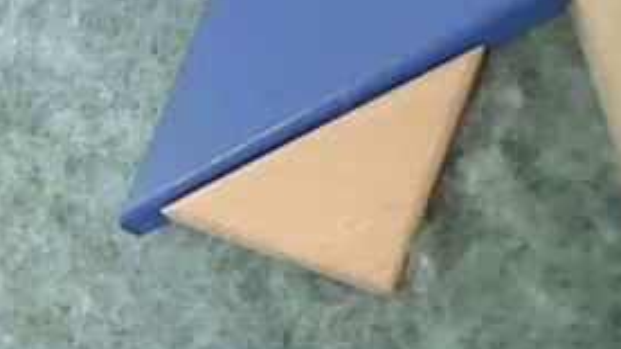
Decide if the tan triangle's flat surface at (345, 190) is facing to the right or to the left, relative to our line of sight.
to the left
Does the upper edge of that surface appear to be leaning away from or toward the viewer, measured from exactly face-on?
away from the viewer
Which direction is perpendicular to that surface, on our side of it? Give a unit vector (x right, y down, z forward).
(-0.25, -0.24, -0.94)
